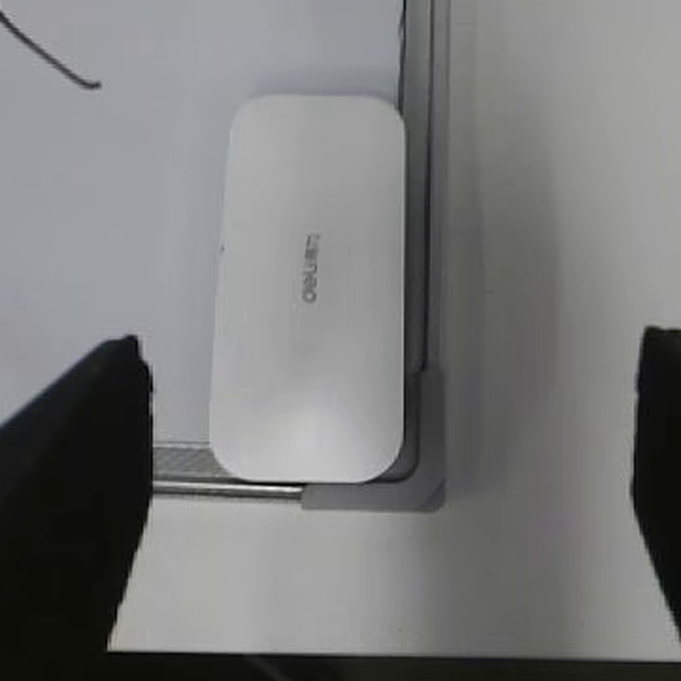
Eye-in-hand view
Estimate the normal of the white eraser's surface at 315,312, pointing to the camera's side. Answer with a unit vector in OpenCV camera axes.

x=-0.04, y=-0.17, z=-0.98

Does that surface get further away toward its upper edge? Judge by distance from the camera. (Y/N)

Y

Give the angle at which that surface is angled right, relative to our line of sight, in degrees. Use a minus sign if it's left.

-4

